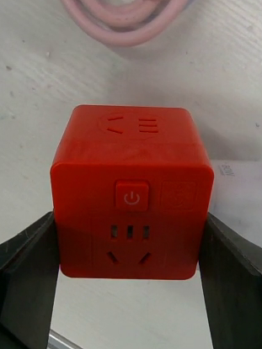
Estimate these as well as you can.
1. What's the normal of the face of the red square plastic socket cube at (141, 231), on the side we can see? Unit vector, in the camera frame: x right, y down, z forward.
(0.01, 0.52, -0.85)
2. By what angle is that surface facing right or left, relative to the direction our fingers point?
1° right
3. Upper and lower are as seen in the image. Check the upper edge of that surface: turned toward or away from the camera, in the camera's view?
Toward
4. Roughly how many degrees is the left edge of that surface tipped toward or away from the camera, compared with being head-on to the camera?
3° toward
